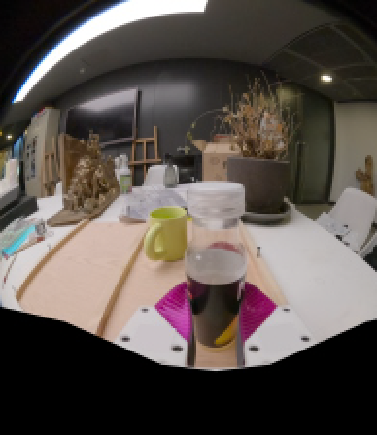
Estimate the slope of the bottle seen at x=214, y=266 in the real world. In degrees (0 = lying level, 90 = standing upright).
81 deg
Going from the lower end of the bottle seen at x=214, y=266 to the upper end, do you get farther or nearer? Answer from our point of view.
nearer
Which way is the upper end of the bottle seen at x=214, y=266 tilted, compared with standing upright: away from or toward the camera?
away
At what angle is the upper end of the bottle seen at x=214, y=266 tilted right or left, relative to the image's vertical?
0 deg
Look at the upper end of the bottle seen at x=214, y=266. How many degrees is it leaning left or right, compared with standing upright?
left by 1 deg
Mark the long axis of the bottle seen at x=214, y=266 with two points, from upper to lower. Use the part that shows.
x=215, y=181 and x=214, y=348
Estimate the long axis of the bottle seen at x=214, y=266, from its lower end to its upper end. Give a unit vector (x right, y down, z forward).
(-0.03, -0.97, -0.23)
